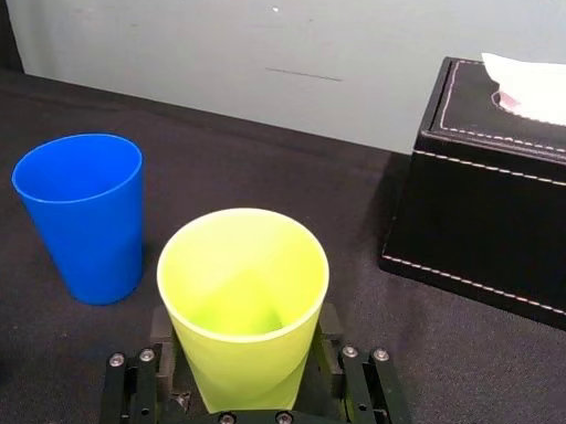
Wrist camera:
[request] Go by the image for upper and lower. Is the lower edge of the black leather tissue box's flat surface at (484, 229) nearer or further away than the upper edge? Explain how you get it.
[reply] Normal (right, down, forward): (-0.37, 0.57, -0.73)
Result: Further away
